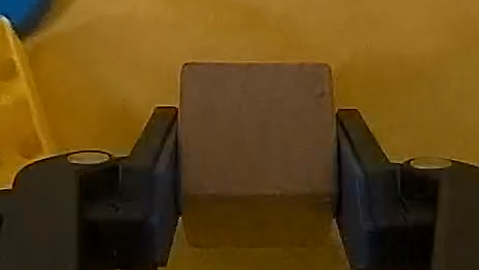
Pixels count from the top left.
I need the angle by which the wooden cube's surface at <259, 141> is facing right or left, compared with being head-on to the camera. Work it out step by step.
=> Normal (right, down, forward): x=-0.03, y=-0.41, z=-0.91
Result: 1 degree left
